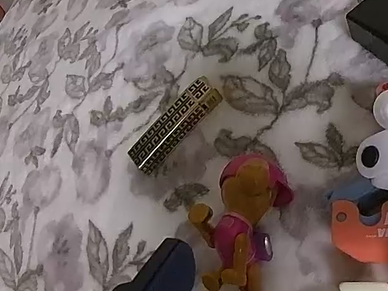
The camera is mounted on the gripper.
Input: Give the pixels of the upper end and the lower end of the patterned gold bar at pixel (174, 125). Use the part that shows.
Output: (214, 85) and (136, 167)
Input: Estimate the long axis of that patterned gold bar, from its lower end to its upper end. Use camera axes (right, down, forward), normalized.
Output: (0.70, -0.71, -0.07)
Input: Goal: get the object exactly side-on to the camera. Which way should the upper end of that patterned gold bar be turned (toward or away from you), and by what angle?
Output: Turn it 4 degrees away from me.
